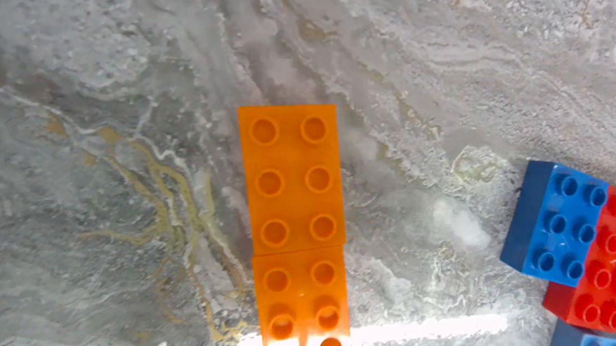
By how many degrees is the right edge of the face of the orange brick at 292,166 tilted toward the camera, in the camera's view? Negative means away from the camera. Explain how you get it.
Normal (right, down, forward): [0.04, 0.05, -1.00]
Result: 0
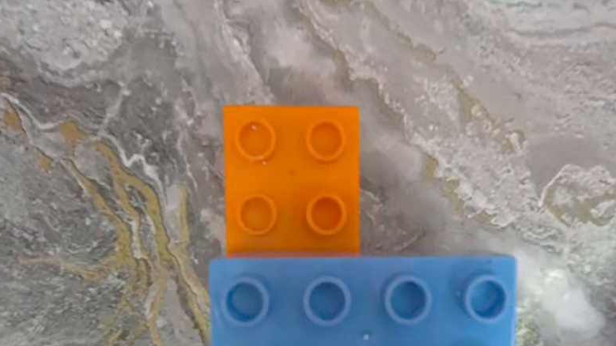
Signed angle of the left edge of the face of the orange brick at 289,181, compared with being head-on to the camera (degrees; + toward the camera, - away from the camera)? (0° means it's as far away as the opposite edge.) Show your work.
Normal (right, down, forward): [-0.03, -0.10, -0.99]
Result: -4
